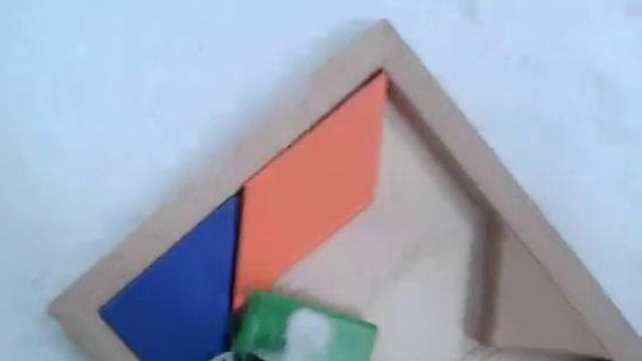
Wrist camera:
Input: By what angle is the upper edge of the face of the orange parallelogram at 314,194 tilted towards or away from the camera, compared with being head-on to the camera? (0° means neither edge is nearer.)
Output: 6° away
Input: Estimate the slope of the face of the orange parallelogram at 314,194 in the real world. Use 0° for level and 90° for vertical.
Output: 6°
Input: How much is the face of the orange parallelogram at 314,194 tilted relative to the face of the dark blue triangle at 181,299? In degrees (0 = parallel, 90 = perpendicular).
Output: 2°
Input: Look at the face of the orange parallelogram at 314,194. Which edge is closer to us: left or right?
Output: left
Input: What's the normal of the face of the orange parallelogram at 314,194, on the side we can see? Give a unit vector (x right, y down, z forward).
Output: x=0.21, y=-0.13, z=-0.97
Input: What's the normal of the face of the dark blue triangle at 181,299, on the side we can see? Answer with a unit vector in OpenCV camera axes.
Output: x=0.17, y=-0.14, z=-0.97
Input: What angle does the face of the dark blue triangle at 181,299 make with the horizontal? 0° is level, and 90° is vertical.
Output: 4°
